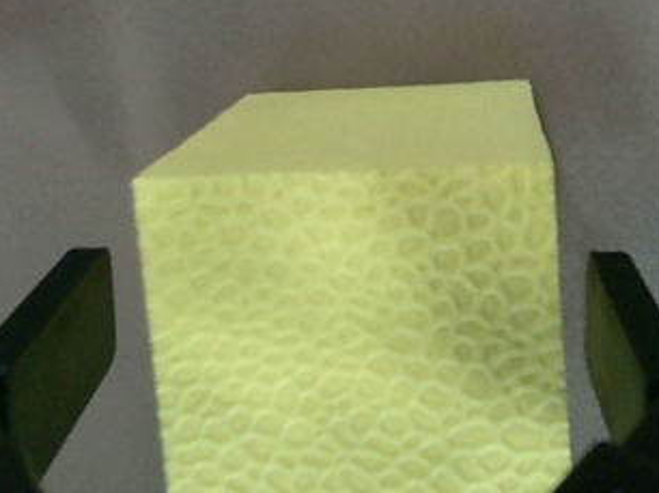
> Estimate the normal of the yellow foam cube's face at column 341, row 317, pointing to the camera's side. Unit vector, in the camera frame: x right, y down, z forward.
(-0.18, 0.35, -0.92)
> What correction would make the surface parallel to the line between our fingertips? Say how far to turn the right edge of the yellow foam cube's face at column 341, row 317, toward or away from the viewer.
turn it 5 degrees away from the viewer
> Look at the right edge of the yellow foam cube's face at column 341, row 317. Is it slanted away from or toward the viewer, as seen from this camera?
toward the viewer
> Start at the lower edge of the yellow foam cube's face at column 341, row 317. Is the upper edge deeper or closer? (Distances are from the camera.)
closer
